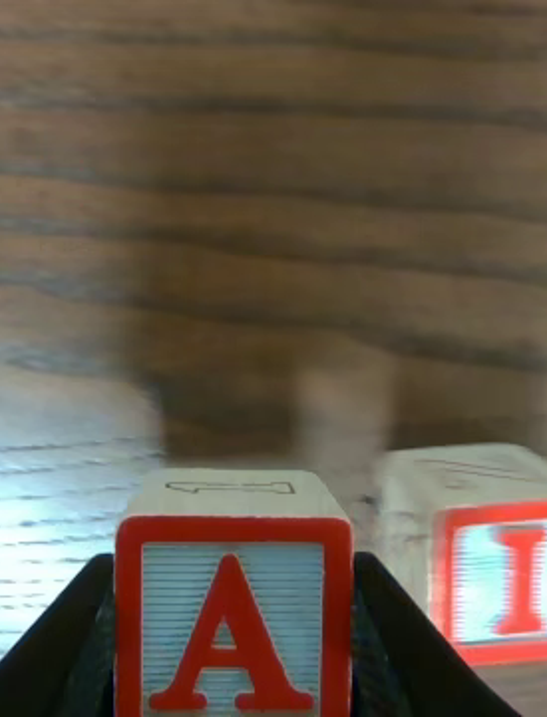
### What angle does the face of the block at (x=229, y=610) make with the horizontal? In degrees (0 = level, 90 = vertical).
14 degrees.

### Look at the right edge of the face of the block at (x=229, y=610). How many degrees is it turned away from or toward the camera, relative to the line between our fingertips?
Away from the camera by 3 degrees.

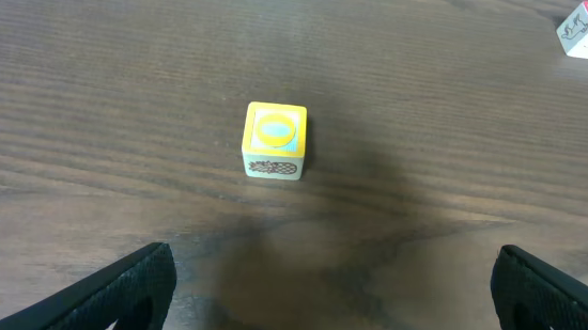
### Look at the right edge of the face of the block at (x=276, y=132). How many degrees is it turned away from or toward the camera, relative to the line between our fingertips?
Away from the camera by 7 degrees.

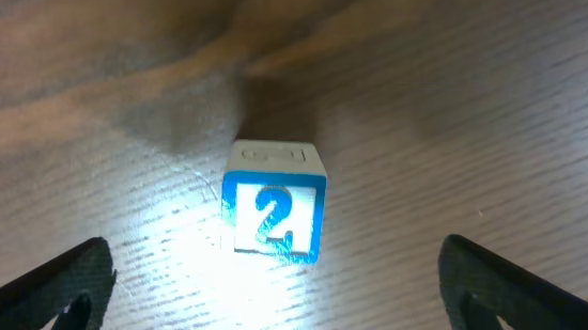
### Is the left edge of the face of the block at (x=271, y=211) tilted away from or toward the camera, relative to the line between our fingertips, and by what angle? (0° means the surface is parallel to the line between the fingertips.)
Toward the camera by 1 degree.

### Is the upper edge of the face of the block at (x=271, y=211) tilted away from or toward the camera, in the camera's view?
Toward the camera.

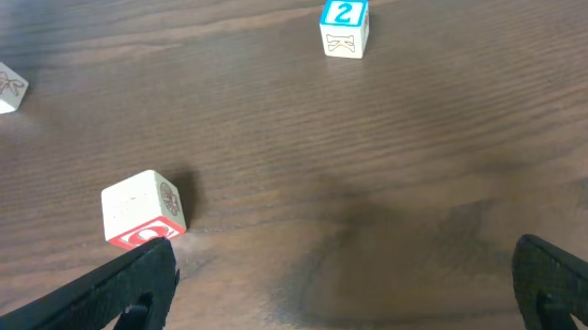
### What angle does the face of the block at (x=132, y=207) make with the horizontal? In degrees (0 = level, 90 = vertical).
2 degrees.

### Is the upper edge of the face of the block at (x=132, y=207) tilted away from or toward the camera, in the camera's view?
Away from the camera.

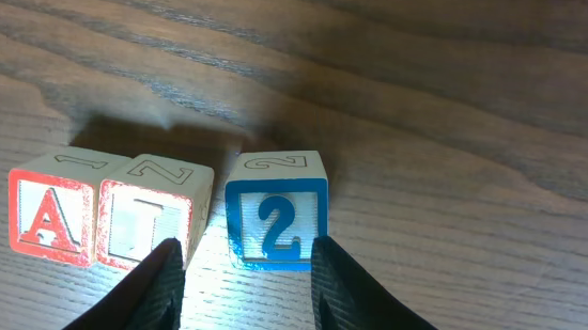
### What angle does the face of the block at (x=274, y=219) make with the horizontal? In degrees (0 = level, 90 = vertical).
8 degrees.

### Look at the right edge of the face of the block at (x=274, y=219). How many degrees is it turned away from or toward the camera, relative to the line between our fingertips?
Toward the camera by 3 degrees.

